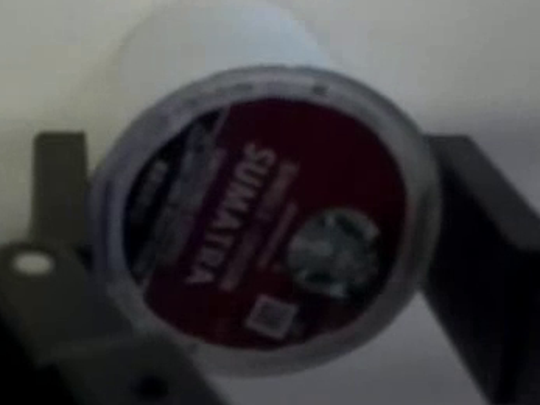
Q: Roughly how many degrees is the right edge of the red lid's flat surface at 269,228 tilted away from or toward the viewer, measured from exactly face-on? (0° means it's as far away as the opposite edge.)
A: away from the viewer by 10 degrees
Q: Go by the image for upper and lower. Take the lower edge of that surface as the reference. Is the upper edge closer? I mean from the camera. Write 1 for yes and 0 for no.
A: 1
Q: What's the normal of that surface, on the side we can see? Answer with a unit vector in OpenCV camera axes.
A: (0.15, 0.43, -0.89)
